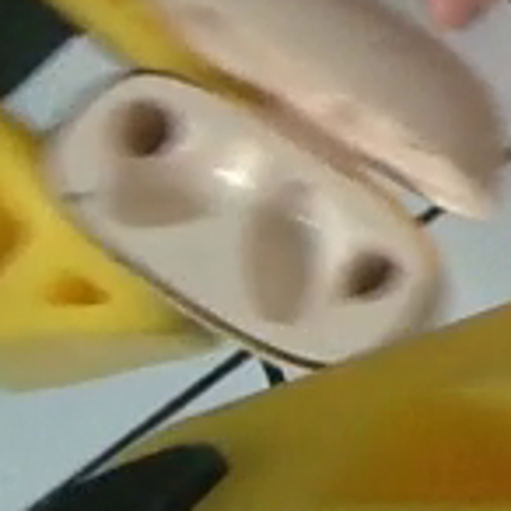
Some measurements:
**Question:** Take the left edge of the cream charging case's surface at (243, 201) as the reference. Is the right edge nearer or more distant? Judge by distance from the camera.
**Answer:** Nearer

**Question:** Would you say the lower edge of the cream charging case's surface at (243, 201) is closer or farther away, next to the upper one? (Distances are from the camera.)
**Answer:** Closer

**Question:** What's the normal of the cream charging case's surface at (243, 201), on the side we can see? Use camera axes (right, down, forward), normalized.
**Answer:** (-0.24, -0.24, -0.94)

